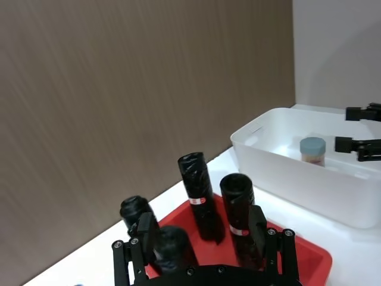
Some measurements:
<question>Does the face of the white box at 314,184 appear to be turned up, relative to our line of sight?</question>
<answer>No</answer>
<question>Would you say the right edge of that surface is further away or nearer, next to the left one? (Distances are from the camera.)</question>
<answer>Nearer</answer>
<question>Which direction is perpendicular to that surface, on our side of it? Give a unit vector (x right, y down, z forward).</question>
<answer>[-0.73, 0.52, -0.45]</answer>
